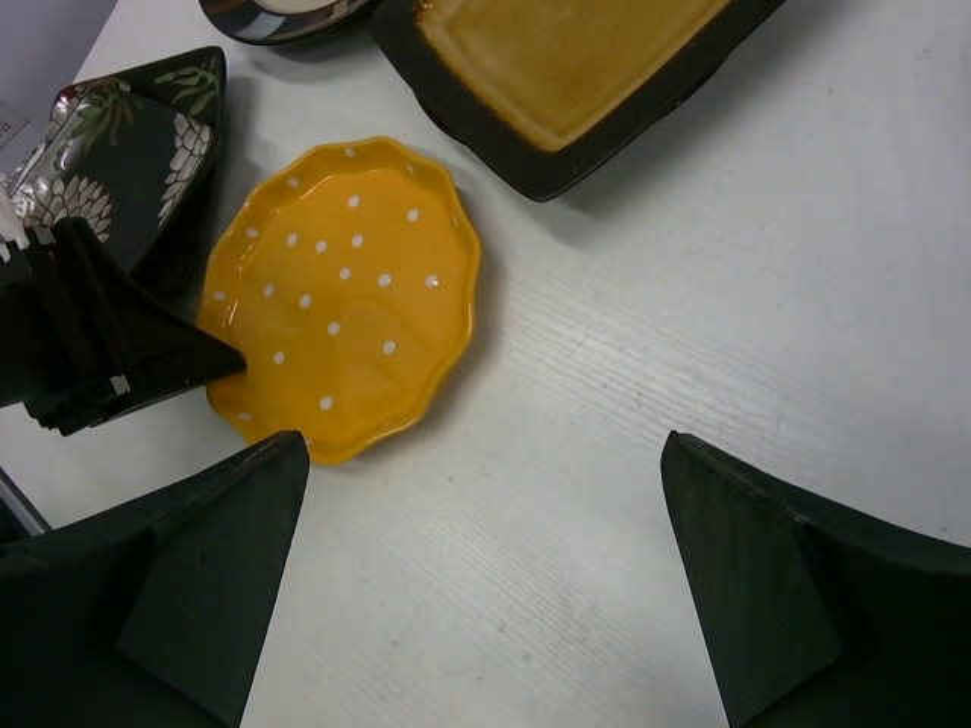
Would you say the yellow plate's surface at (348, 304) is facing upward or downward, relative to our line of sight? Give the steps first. Normal (right, down, forward): x=-0.36, y=-0.20, z=-0.91
Result: up
